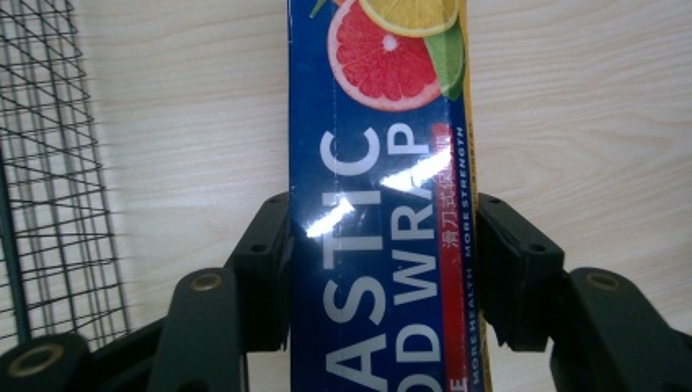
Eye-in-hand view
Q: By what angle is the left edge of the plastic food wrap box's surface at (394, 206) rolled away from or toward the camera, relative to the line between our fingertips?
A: 1° away.
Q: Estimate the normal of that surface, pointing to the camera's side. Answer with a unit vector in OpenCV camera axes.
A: x=-0.01, y=-0.14, z=-0.99
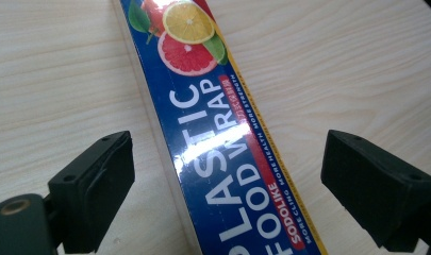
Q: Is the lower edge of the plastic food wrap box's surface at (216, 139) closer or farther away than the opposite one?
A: Closer.
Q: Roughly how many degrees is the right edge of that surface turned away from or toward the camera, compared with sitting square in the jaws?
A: 7° away.
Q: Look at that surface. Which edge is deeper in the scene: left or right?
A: Right.
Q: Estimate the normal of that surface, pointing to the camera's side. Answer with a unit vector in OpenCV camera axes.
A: x=0.16, y=-0.35, z=-0.92
